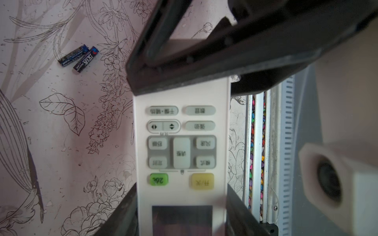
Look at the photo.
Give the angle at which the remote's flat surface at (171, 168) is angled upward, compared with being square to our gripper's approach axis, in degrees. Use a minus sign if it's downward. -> 20
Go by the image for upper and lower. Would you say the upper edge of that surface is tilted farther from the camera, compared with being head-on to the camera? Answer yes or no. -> no
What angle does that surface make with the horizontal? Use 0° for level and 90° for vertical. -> 15 degrees
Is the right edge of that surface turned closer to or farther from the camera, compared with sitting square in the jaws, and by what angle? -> 1 degree farther
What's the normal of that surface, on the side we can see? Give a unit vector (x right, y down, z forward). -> [0.09, 0.13, -0.99]
